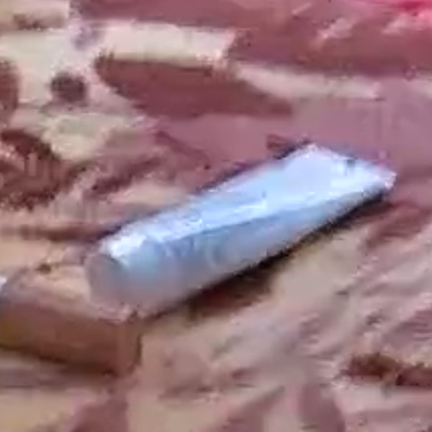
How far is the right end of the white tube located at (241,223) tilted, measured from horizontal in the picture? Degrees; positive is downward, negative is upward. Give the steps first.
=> Ends: right (384,154); left (95,293)
Result: -26
